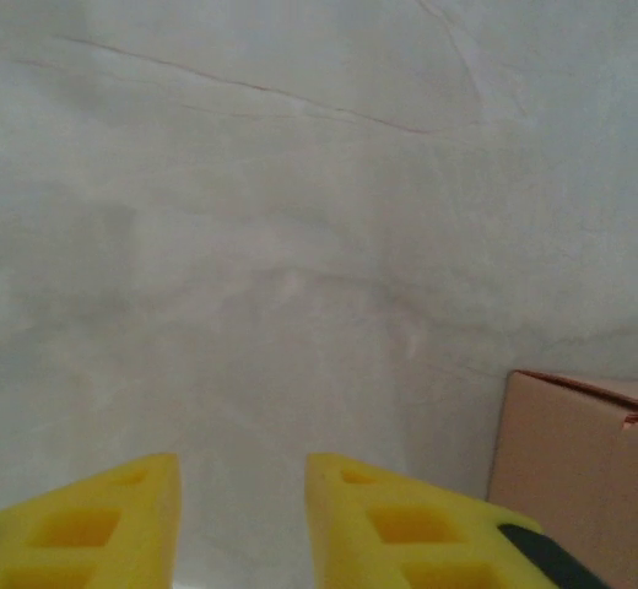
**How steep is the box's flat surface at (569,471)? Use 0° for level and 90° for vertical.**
81 degrees

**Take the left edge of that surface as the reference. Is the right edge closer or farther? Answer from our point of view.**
closer

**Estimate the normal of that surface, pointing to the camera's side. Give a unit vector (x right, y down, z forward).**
[-0.93, -0.11, -0.35]

